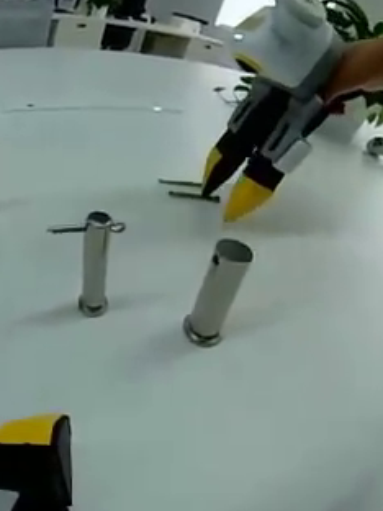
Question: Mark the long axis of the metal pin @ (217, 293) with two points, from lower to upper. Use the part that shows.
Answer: (196, 345) and (239, 241)

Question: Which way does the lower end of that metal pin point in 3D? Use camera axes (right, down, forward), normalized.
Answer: [-0.25, 0.75, 0.61]

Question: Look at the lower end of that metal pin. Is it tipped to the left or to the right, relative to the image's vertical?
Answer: Left

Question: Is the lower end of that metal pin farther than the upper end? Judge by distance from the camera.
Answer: Yes

